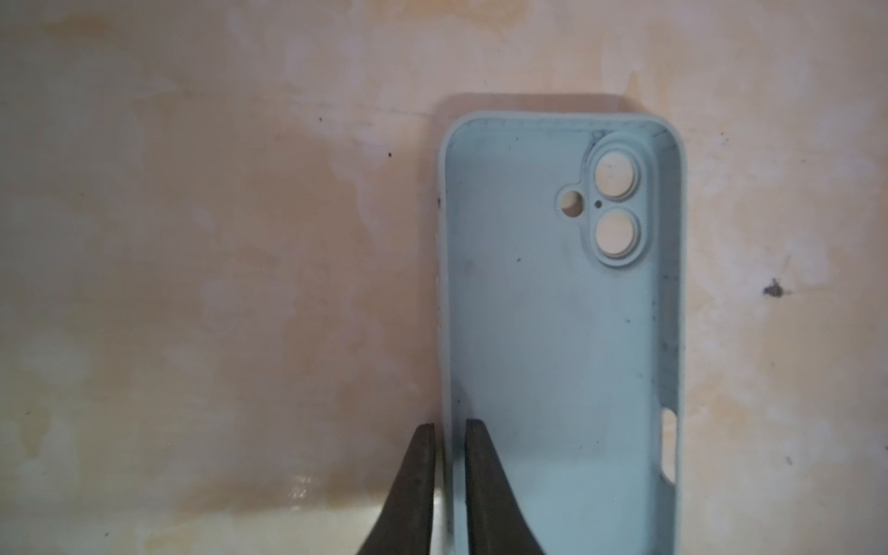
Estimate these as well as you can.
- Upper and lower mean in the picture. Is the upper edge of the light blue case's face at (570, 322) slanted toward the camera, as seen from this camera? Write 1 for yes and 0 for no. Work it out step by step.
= Normal (right, down, forward): [0.10, 0.07, -0.99]
Result: 1
